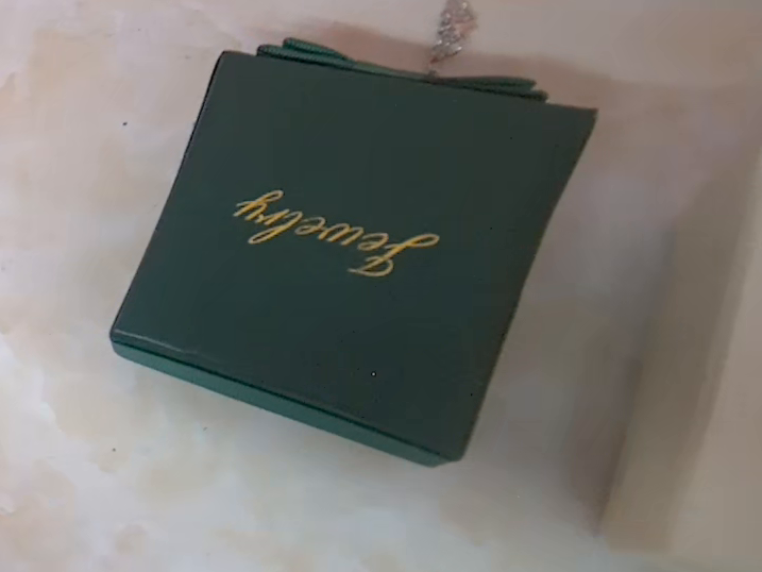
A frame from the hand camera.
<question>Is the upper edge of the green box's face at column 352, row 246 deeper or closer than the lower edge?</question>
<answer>deeper</answer>
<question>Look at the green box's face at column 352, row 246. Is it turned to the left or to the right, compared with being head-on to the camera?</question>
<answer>to the right</answer>
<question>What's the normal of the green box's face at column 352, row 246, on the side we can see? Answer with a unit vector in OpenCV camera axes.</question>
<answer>(0.20, -0.29, -0.94)</answer>
